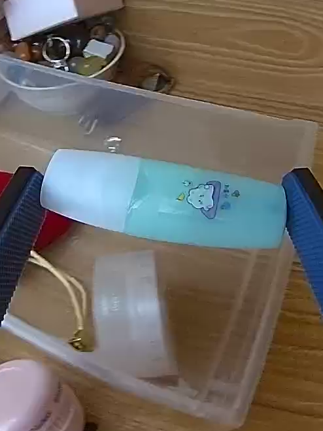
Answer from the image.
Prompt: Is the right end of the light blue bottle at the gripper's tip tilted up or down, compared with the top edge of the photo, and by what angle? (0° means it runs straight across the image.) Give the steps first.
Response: Ends: right (285, 220); left (44, 177)
Result: down by 10°

